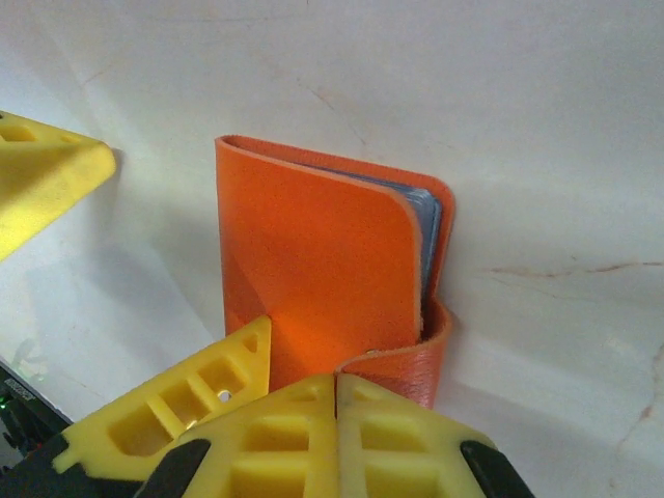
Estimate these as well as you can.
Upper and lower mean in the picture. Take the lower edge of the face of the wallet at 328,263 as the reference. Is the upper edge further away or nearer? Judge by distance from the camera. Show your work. Normal (right, down, forward): (-0.57, 0.29, -0.77)
Result: Nearer.
